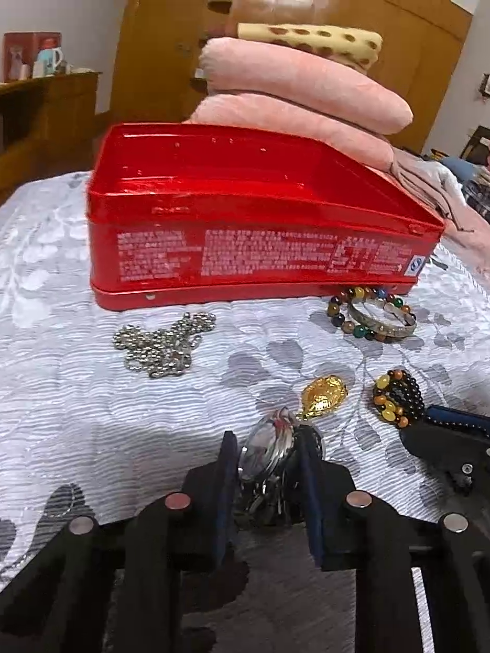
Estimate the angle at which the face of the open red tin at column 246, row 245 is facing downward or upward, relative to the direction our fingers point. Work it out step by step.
Normal (right, down, forward): (0.30, 0.69, -0.66)
Fingers: (0.06, -0.17, 0.98)
Result: downward by 37 deg

